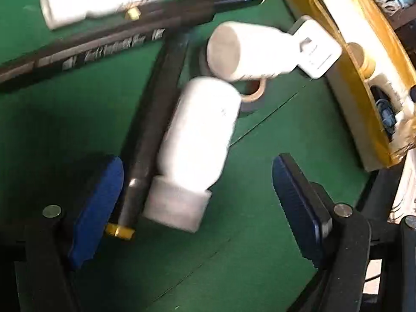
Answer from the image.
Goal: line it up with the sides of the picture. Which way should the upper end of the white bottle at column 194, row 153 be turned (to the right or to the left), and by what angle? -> Turn it 17 degrees left.
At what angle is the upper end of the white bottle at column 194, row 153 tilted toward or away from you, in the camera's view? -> 10 degrees away.
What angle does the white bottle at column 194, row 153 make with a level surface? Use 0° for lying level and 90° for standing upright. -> 9 degrees.
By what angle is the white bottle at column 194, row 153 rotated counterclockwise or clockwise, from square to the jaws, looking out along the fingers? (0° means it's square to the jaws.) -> 21 degrees CW.
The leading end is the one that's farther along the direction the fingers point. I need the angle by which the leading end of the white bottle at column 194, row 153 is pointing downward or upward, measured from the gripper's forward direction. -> 51 degrees up.
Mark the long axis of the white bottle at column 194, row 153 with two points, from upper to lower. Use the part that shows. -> column 217, row 78 and column 171, row 228
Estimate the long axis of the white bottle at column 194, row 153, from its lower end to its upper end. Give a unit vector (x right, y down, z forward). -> [0.27, -0.95, 0.17]
